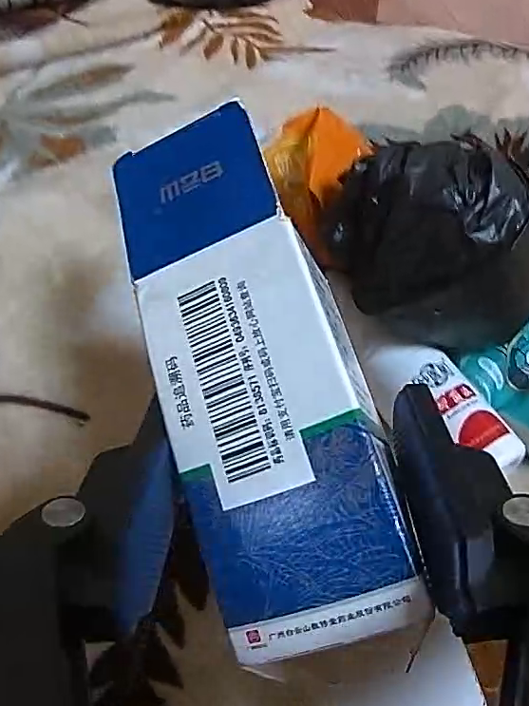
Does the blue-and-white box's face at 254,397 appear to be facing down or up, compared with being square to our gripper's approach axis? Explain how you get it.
Normal (right, down, forward): [-0.32, -0.25, -0.91]
Fingers: [0.04, -0.43, 0.90]
Result: up
